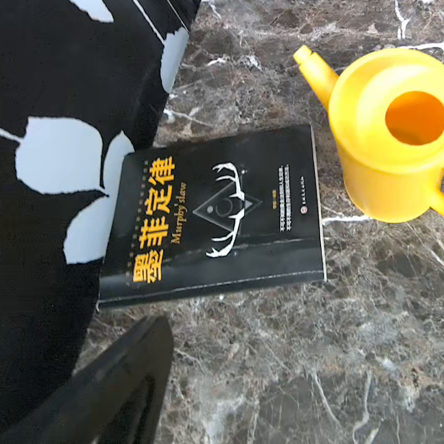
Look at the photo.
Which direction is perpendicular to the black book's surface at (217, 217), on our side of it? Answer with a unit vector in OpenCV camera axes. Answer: (-0.40, -0.29, -0.87)
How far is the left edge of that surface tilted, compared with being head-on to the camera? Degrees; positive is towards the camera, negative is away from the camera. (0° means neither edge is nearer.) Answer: -26
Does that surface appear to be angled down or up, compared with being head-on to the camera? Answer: up
